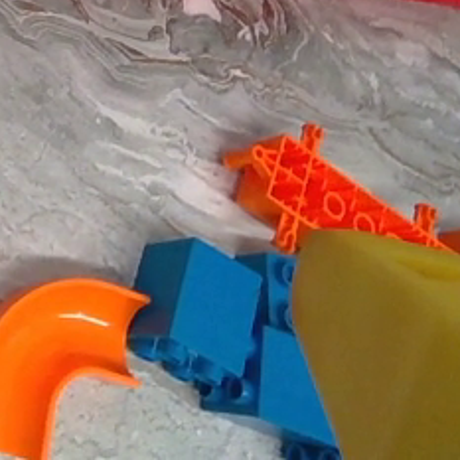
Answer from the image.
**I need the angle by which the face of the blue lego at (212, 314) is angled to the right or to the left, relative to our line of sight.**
to the right by 35°

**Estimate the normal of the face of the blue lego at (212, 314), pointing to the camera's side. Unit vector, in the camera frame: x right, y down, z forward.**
x=0.59, y=-0.16, z=-0.79

